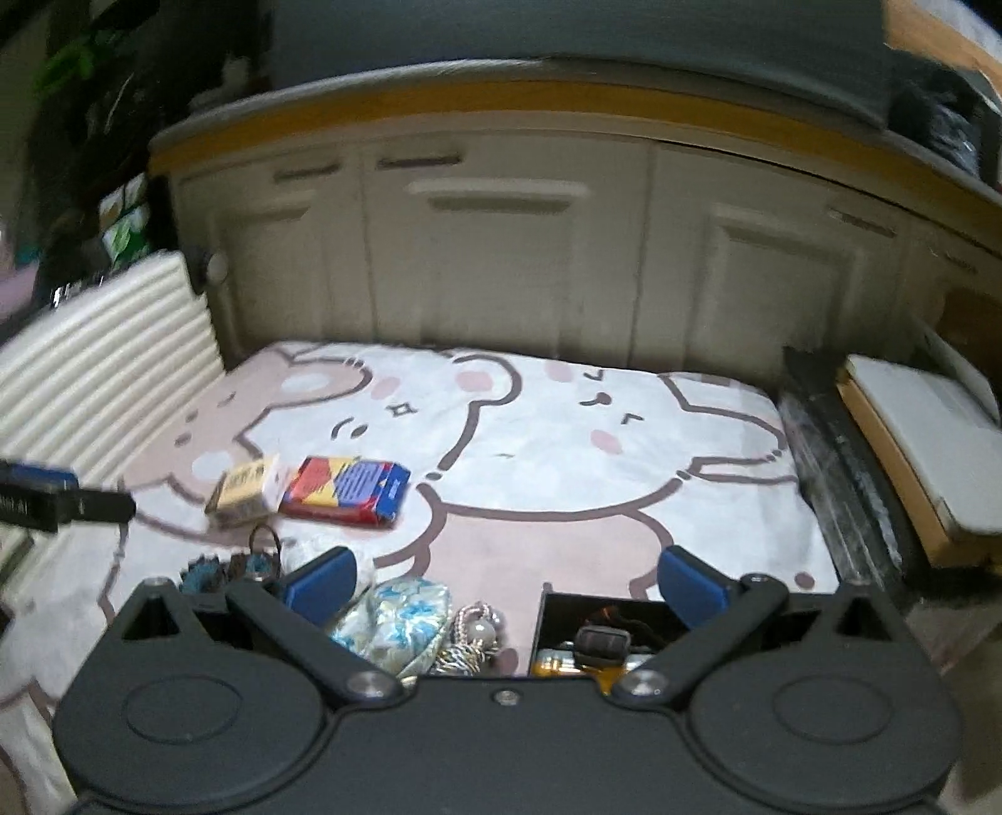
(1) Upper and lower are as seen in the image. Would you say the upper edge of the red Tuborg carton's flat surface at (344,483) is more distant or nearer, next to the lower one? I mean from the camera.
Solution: More distant
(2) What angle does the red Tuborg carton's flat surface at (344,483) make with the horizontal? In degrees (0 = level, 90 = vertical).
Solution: 1 degree
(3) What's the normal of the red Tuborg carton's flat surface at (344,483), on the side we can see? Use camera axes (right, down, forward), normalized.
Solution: x=-0.02, y=-0.82, z=-0.57
